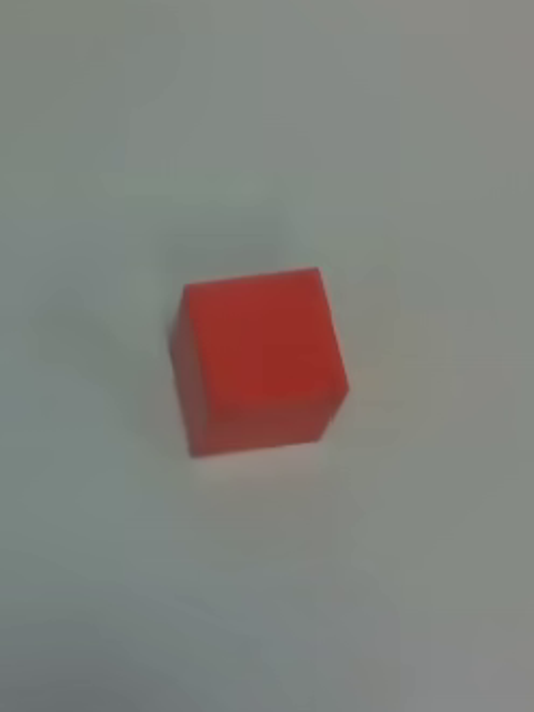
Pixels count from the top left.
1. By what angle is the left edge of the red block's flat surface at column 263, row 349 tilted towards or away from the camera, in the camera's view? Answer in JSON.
{"direction": "towards", "degrees": 6}
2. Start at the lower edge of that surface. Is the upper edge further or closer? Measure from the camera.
further
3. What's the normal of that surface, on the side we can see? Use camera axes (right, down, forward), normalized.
x=0.10, y=-0.42, z=-0.90
